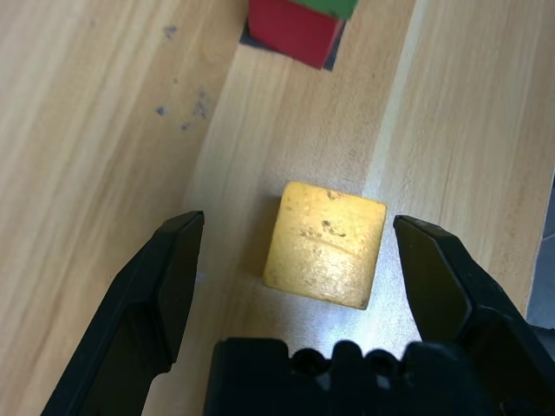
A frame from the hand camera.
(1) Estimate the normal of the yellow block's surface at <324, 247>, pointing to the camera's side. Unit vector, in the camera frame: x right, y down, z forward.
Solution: [0.02, -0.17, -0.98]
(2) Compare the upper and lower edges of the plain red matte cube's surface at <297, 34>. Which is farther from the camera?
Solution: Lower.
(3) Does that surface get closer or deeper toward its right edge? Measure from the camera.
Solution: Closer.
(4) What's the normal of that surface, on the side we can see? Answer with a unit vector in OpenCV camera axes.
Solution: [-0.39, 0.91, -0.12]
